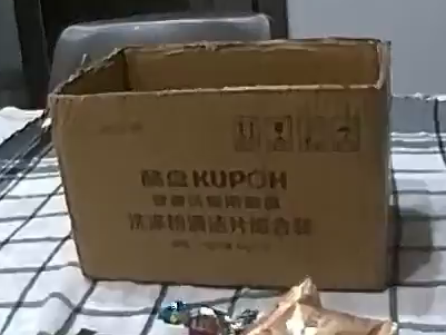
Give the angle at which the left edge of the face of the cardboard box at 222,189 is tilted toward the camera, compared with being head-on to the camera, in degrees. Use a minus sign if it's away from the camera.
-16

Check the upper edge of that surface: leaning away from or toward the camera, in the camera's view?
Toward

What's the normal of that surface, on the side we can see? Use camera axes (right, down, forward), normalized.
x=-0.25, y=0.41, z=-0.88

